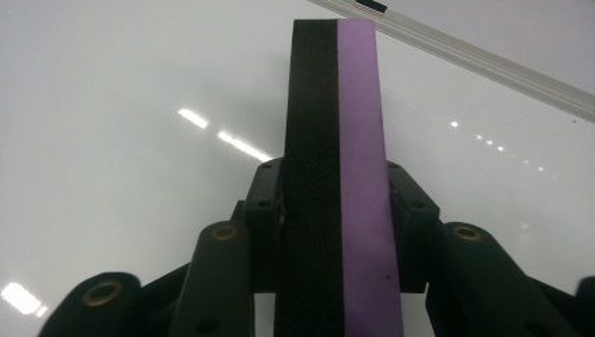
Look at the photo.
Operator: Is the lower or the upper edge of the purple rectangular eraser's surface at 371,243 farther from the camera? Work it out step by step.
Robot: Normal (right, down, forward): x=0.02, y=-0.46, z=-0.89
Result: upper
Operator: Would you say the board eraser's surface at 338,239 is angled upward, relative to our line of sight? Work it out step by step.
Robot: Normal (right, down, forward): x=0.01, y=-0.46, z=-0.89
Result: yep
